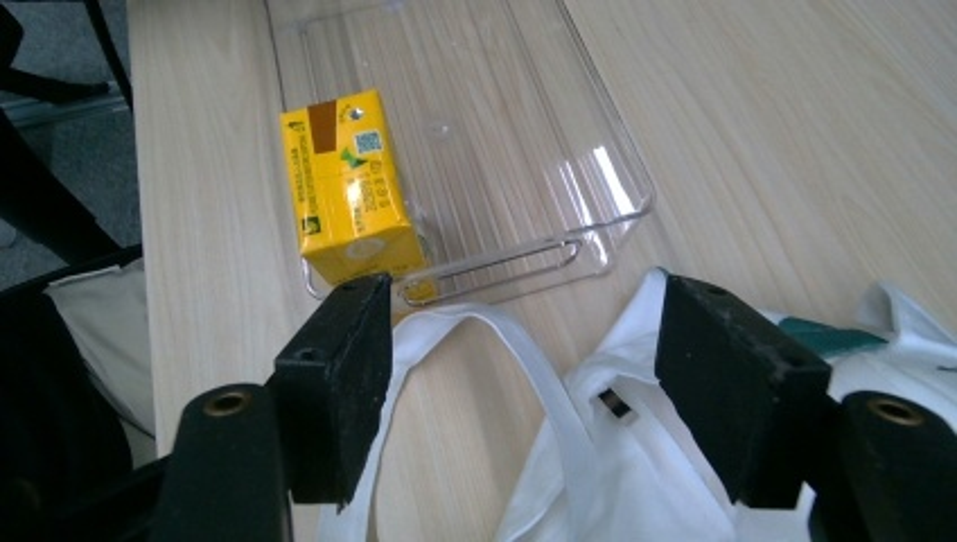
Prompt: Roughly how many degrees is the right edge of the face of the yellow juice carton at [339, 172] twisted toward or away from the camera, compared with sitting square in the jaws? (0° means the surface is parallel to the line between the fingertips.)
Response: 4 degrees toward the camera

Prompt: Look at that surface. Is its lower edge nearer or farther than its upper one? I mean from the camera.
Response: nearer

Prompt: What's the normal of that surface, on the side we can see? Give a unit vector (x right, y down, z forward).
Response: x=-0.05, y=-0.35, z=-0.93

